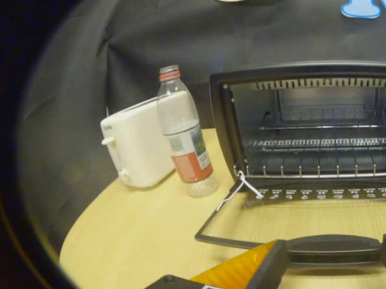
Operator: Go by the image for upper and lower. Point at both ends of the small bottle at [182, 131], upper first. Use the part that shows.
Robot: [170, 65] and [207, 195]
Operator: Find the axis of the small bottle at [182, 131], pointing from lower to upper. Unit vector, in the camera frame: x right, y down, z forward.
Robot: x=-0.28, y=-0.91, z=-0.29
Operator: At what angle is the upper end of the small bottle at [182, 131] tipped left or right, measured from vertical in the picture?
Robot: 16 degrees left
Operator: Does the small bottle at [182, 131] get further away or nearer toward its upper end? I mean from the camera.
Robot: Nearer
